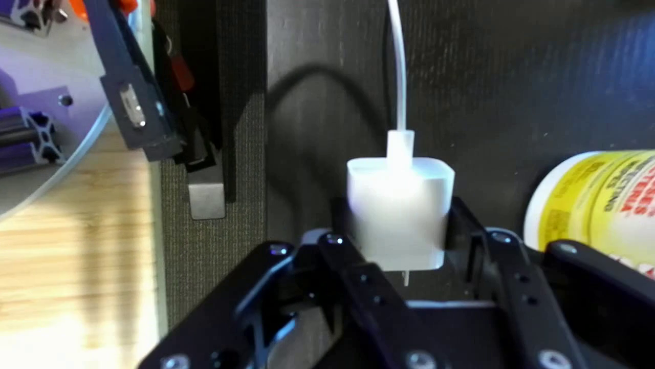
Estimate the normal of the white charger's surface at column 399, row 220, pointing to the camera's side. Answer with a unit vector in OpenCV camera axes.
[0.00, 0.25, -0.97]
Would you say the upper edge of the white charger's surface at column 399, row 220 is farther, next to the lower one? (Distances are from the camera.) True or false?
false
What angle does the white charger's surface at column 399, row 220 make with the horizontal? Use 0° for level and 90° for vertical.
14 degrees
